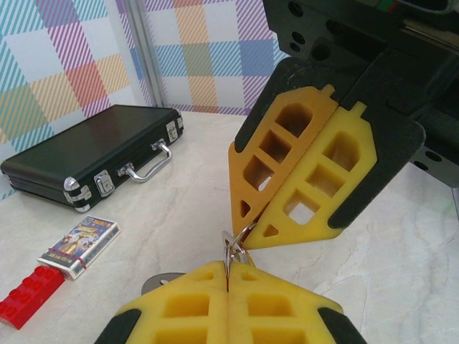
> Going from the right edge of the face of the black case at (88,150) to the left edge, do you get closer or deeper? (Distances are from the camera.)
Deeper.
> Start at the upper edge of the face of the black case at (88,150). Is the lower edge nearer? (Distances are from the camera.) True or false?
True.
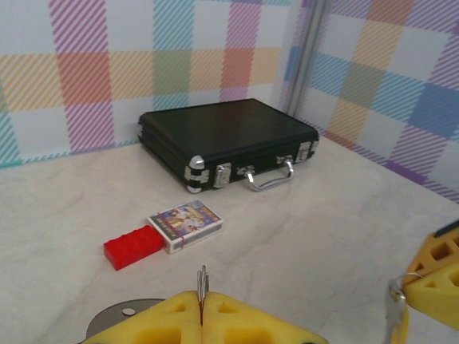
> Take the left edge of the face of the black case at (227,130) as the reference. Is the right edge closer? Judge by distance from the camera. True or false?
False.
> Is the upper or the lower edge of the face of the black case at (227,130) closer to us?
Lower.
